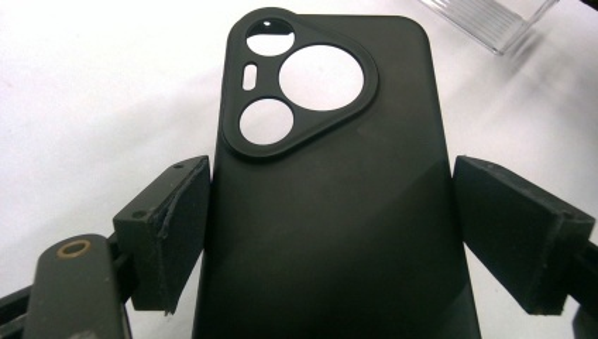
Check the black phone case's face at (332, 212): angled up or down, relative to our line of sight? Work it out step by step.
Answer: Normal (right, down, forward): x=-0.03, y=-0.31, z=-0.95
Result: up
